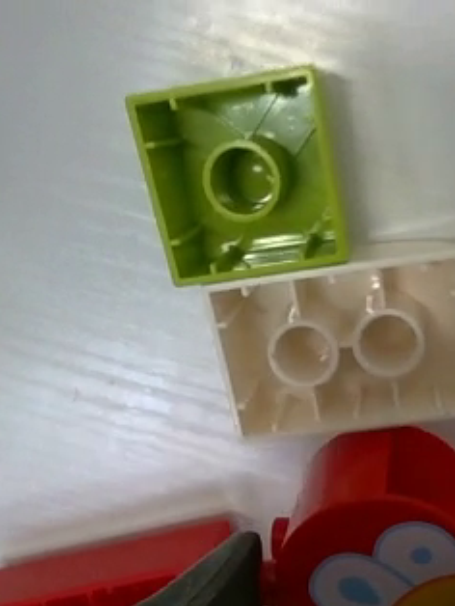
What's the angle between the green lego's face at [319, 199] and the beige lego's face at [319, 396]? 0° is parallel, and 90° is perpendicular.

3 deg

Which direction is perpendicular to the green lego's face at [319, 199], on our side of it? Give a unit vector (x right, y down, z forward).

[-0.18, 0.18, -0.97]

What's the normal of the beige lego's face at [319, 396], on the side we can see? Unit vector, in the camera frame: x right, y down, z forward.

[-0.16, 0.22, -0.96]

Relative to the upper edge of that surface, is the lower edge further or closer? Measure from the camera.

further

